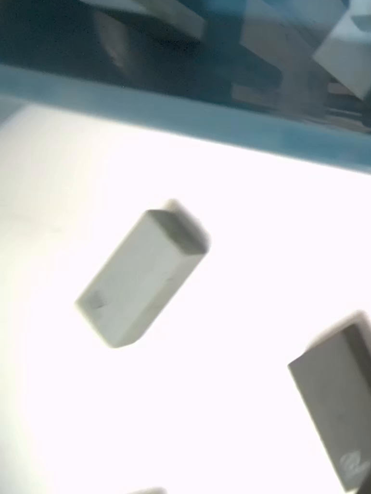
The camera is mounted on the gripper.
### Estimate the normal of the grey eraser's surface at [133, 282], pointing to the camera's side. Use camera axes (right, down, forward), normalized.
(-0.68, 0.05, -0.73)

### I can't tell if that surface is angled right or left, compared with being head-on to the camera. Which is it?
Left.

